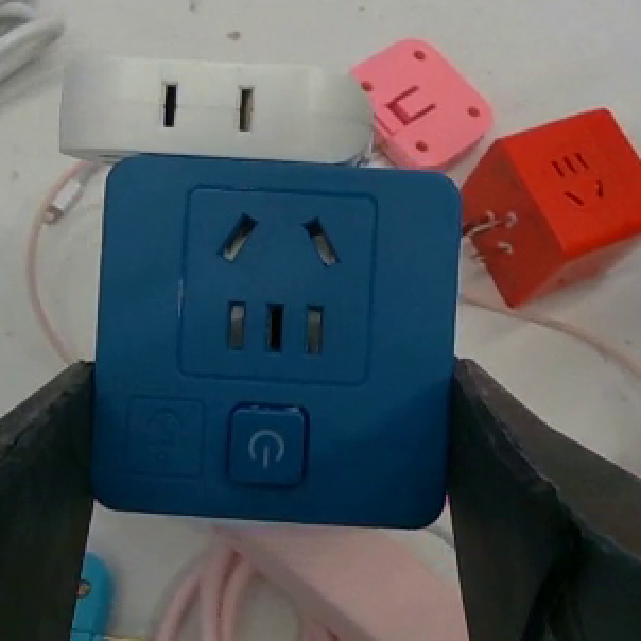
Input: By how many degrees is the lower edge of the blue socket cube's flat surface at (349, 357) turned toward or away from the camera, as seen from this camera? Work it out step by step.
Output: Normal (right, down, forward): (-0.04, 0.03, -1.00)
Result: 4 degrees away
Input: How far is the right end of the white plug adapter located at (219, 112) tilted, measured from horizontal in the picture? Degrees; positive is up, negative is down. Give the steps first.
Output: Ends: right (372, 122); left (60, 103)
Result: -3
